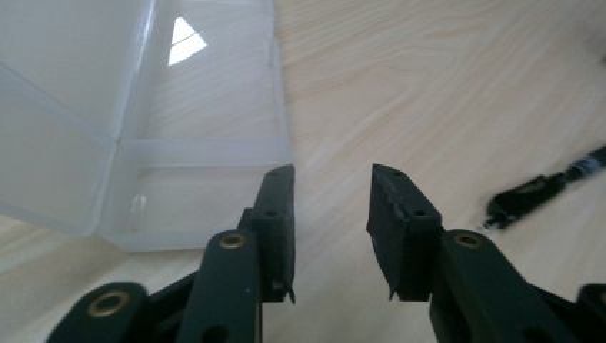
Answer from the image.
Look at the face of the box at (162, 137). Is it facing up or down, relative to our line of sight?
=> up
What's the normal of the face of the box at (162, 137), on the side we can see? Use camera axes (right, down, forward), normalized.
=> (0.14, -0.51, -0.85)
